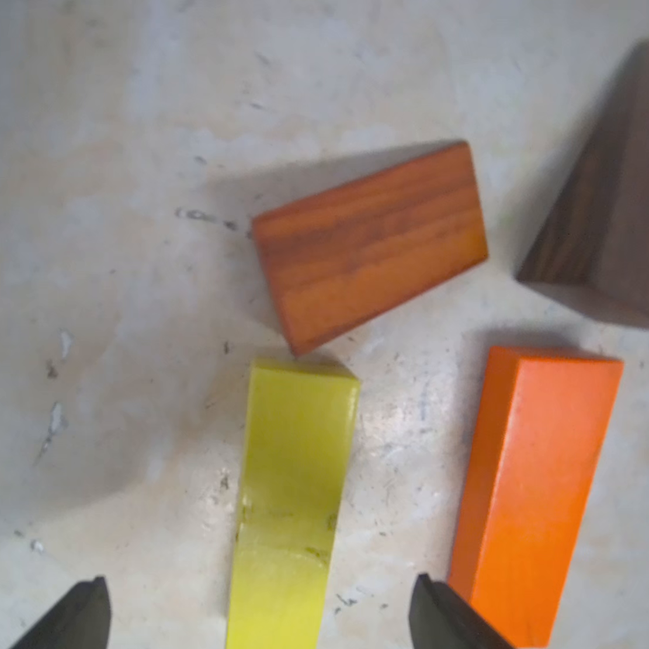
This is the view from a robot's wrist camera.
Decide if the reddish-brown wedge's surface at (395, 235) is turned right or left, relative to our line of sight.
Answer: right
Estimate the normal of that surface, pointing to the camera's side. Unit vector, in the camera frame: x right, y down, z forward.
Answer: [0.45, -0.01, -0.89]
